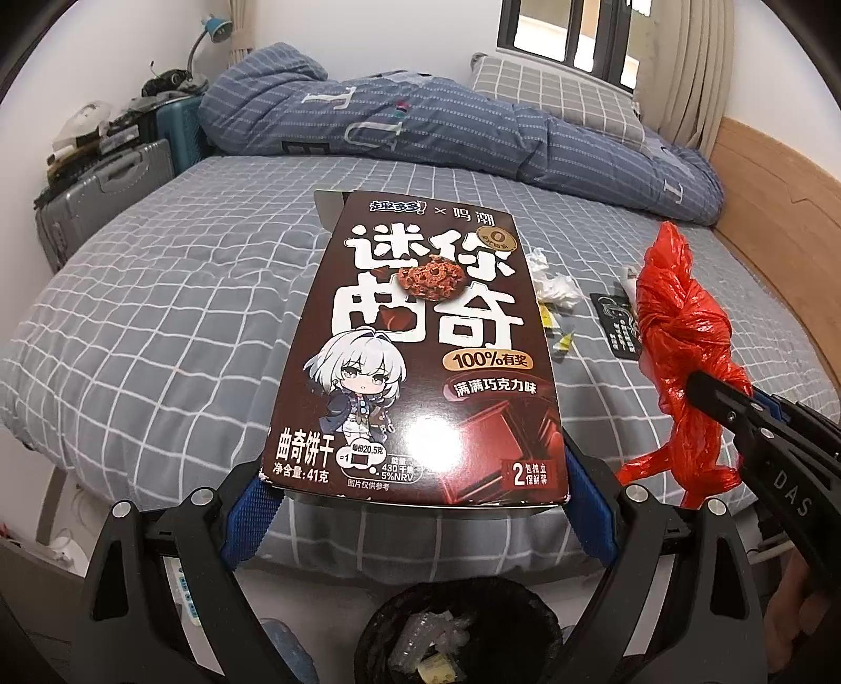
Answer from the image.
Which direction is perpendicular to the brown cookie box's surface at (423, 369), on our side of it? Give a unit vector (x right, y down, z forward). (0.11, -0.58, -0.81)
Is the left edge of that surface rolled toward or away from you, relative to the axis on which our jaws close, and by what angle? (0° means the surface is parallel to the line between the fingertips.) 5° toward.
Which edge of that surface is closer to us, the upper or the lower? Lower.
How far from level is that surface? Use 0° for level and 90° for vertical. 11°.
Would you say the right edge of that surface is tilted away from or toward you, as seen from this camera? Away.
